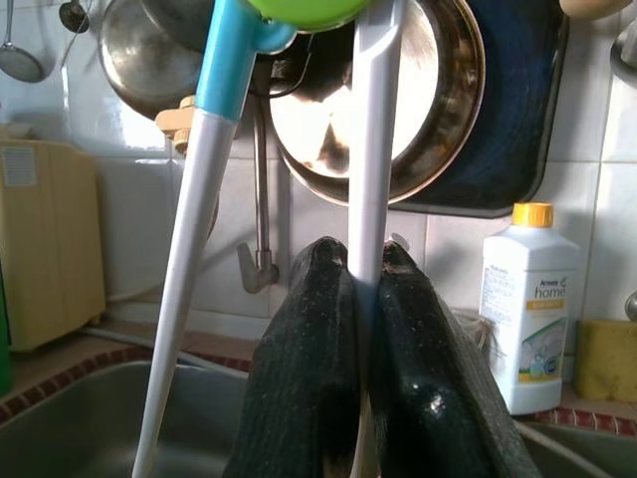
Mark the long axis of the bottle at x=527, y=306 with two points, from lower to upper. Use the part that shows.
x=523, y=416 and x=530, y=202
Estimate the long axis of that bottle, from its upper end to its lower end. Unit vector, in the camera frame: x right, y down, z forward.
[0.00, 1.00, 0.07]
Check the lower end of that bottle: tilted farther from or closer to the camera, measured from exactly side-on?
farther
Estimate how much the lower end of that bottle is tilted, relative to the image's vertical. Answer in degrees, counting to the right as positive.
-2
